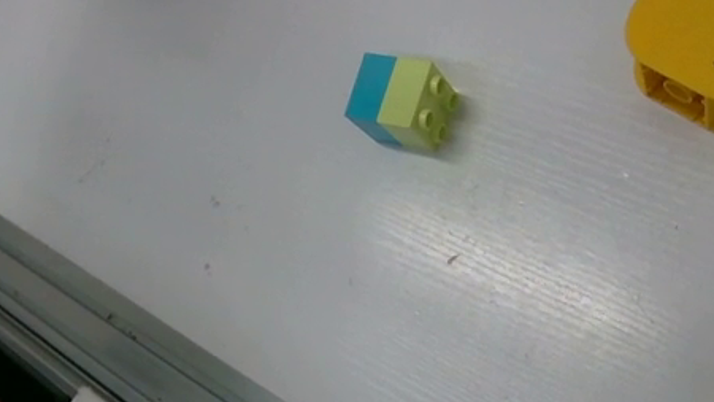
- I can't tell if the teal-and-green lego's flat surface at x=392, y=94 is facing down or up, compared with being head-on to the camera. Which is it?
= Up
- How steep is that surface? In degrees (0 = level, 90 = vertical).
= 1 deg
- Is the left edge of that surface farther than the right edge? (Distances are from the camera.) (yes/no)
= Yes
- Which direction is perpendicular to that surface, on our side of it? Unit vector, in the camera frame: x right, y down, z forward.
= [-0.49, -0.29, -0.82]
